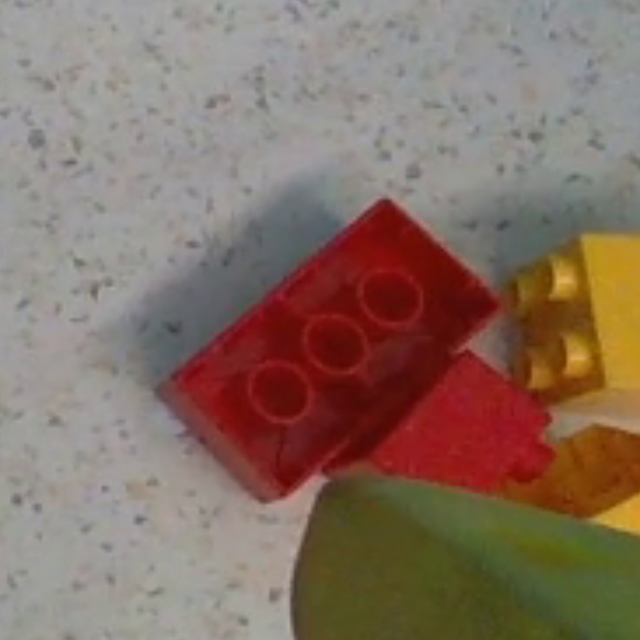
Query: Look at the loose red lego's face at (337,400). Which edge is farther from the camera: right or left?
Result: The right edge.
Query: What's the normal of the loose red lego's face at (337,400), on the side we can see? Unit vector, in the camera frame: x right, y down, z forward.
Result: [0.24, -0.23, -0.94]
